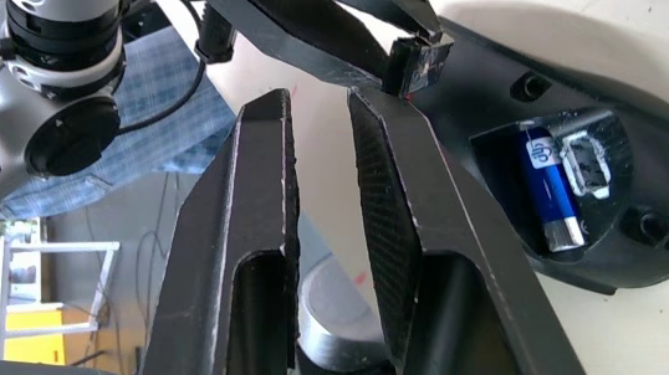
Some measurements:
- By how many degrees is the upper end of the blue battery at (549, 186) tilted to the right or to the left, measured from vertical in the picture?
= to the left by 14 degrees
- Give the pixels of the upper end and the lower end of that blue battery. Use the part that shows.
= (534, 127) and (565, 250)
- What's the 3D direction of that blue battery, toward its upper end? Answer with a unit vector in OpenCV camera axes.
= x=-0.13, y=-0.99, z=0.03
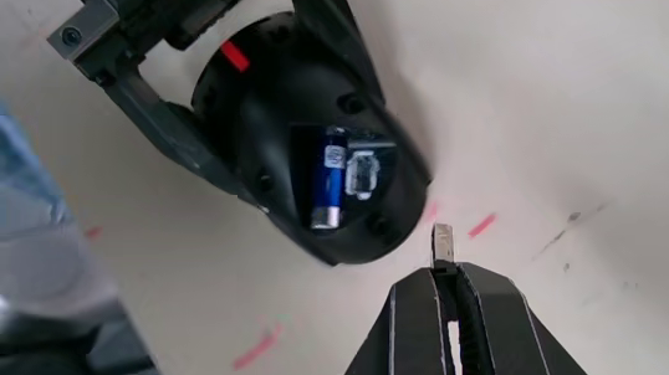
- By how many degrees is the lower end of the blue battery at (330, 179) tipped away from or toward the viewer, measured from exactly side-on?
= toward the viewer by 1 degree
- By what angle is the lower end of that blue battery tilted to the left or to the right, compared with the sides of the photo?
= to the left by 8 degrees
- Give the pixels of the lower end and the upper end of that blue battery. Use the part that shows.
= (322, 230) and (338, 127)
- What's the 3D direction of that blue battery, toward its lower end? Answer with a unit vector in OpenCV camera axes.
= x=-0.15, y=0.99, z=-0.01
